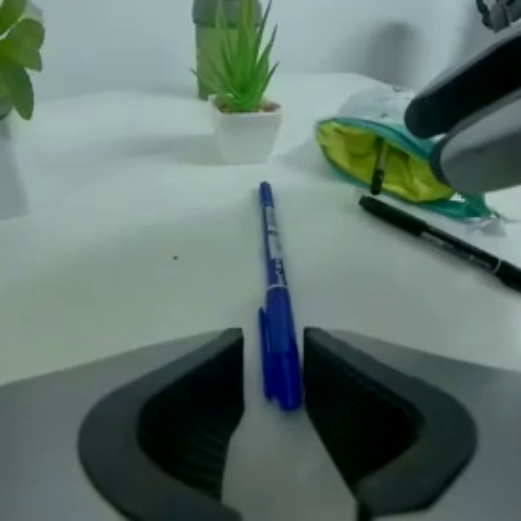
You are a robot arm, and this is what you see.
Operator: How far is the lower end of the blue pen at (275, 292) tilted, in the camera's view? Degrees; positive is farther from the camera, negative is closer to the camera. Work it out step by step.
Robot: Ends: lower (285, 412); upper (267, 182)
Axis, upper to lower (right, down, forward): (0.03, 0.74, -0.67)
Result: -42
